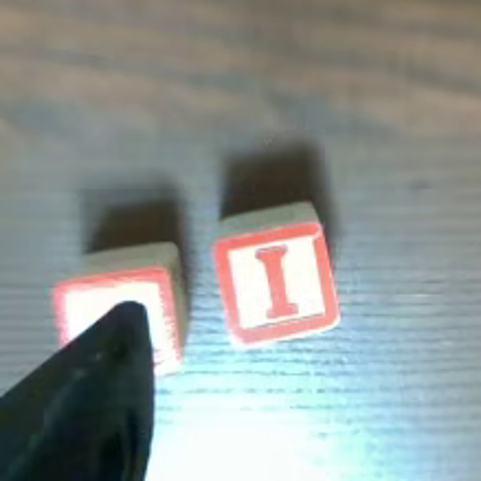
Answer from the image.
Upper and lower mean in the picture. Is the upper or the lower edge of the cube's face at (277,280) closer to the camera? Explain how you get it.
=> Normal (right, down, forward): x=-0.02, y=0.22, z=-0.98
Result: upper
